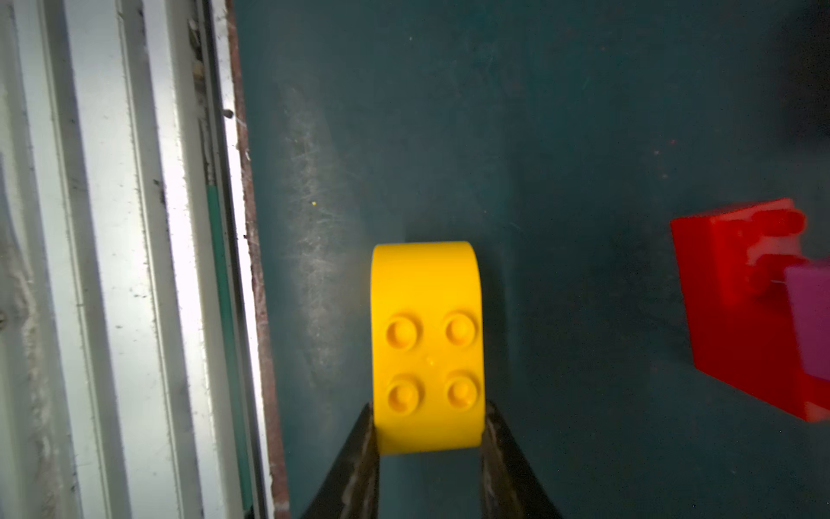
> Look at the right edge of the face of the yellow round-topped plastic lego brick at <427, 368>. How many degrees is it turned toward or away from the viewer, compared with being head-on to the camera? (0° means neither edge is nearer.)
6° away
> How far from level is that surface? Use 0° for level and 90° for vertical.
6°
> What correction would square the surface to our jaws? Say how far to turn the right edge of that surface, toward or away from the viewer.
Turn it 4° toward the viewer
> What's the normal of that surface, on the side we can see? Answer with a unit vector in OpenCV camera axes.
(0.05, -0.05, -1.00)
